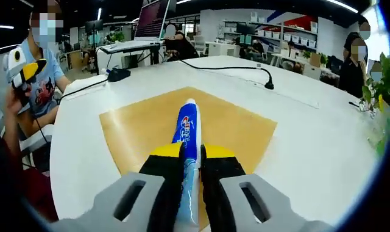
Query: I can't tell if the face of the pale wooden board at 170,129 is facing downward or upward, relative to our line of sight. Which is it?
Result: up
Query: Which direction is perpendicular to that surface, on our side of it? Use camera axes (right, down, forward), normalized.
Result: [0.05, -0.81, -0.58]
